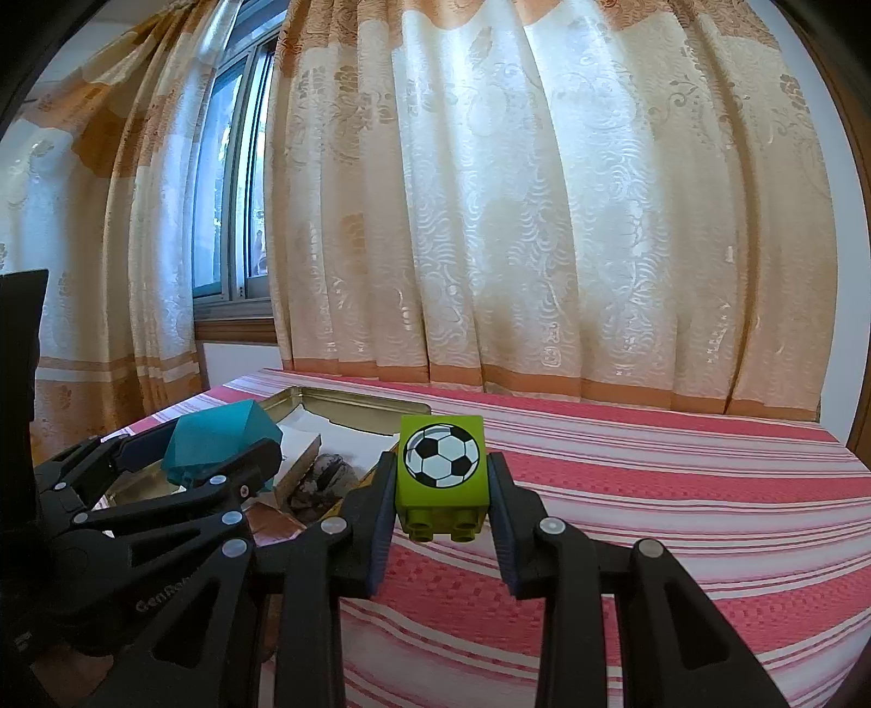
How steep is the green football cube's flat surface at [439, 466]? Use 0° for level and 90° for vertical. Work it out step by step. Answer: Normal (right, down, forward): [-0.03, -0.74, -0.68]
Up: [-0.01, -0.97, -0.24]
Result: 29 degrees.
